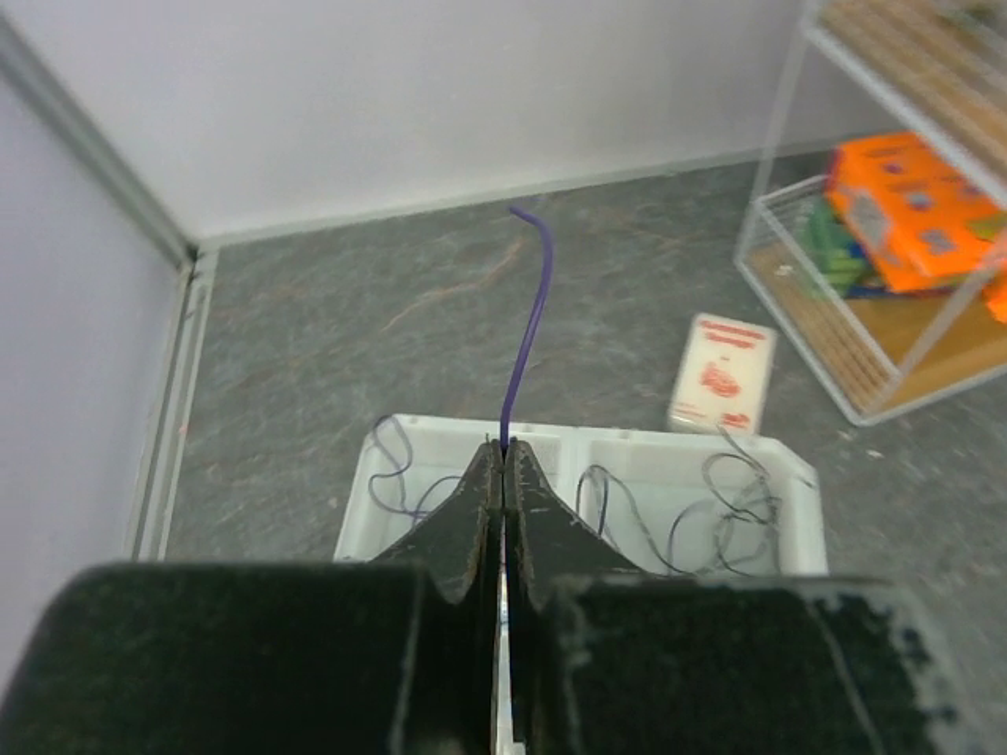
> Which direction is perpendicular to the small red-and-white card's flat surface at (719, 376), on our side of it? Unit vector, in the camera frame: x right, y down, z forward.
(-0.13, -0.50, -0.86)
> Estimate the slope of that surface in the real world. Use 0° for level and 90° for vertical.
0 degrees
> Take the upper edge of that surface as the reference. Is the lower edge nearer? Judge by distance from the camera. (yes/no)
Yes
